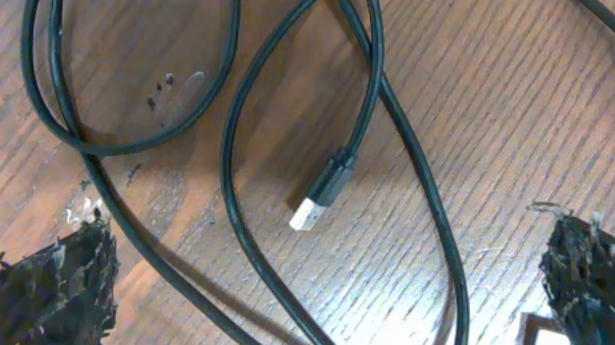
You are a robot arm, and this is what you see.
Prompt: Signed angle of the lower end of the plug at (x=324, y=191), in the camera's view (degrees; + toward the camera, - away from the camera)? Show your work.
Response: Ends: lower (x=296, y=230); upper (x=350, y=152)
Axis, upper to lower (right, down, forward): x=-0.58, y=0.81, z=-0.01
Result: 0

